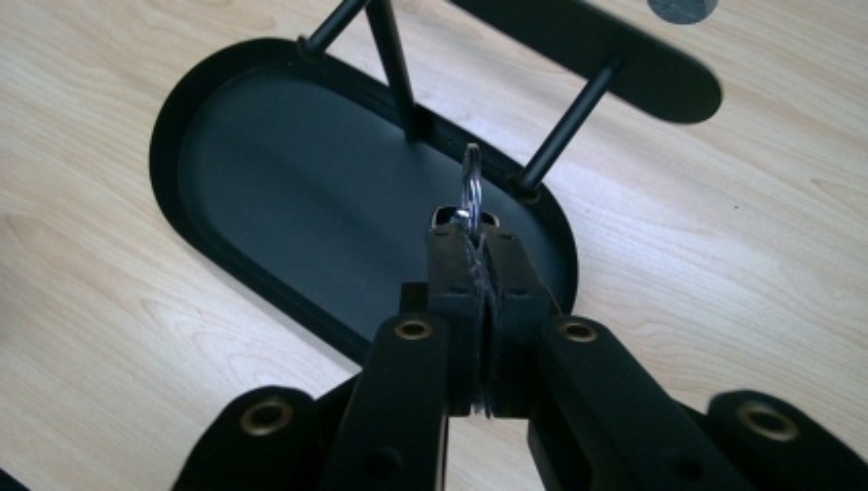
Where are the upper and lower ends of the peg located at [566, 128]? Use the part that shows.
[618, 59] and [519, 190]
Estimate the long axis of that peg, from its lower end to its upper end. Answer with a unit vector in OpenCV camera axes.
[0.60, -0.79, 0.12]
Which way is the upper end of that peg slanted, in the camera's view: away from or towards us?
Away.
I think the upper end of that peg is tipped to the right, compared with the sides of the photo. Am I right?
Yes.
